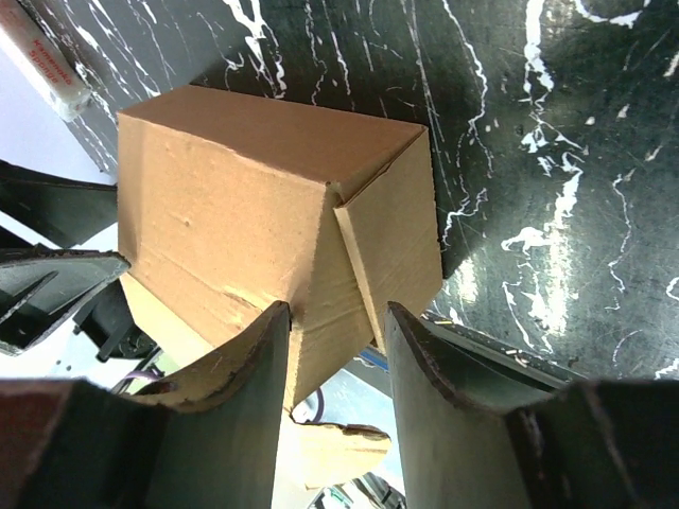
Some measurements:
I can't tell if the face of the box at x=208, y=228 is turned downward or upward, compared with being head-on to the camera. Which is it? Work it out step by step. Normal (right, down, forward): [-0.68, 0.17, -0.71]
Result: down
